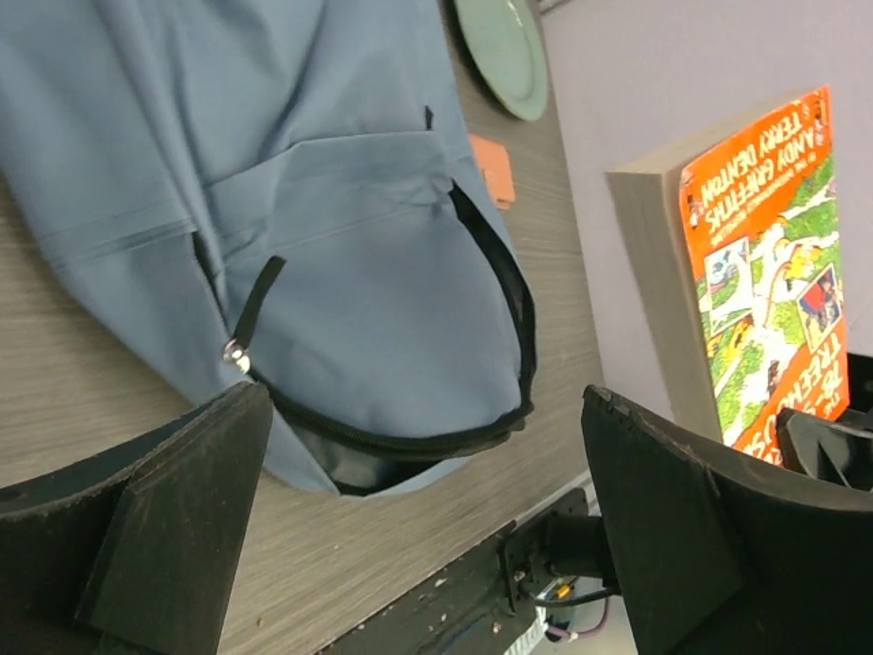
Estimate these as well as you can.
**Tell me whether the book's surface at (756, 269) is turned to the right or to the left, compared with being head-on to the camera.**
right

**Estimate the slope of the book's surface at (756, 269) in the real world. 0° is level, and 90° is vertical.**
27 degrees

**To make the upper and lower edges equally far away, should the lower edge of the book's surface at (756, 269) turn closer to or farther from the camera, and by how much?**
turn it closer to the camera by 7 degrees

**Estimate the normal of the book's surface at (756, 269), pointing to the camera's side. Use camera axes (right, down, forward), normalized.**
x=0.50, y=0.13, z=-0.86

